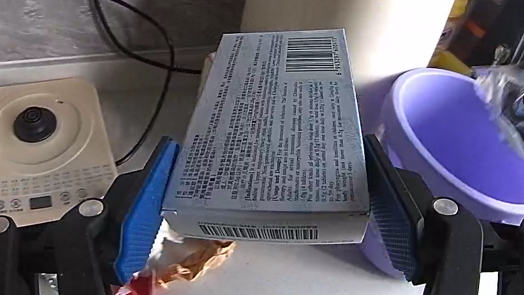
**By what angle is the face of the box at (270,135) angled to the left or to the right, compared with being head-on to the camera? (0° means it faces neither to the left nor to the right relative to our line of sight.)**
left by 10°

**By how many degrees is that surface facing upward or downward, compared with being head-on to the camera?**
up by 42°

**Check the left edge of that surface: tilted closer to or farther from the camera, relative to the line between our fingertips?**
farther

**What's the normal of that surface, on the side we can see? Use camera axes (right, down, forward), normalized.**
x=-0.14, y=-0.63, z=-0.76

